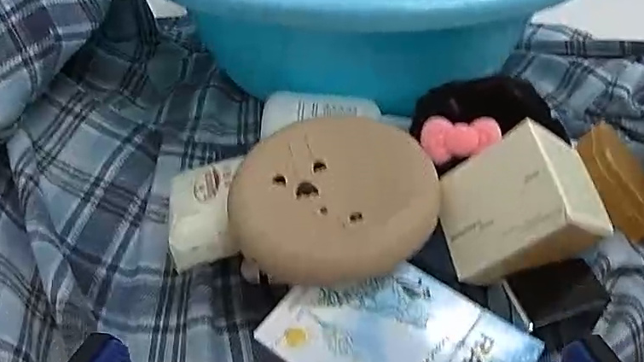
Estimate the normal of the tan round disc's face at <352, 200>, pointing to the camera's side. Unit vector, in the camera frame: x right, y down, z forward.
[-0.09, -0.65, -0.76]

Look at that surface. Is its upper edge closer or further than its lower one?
further

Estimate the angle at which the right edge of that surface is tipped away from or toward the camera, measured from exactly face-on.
toward by 3 degrees

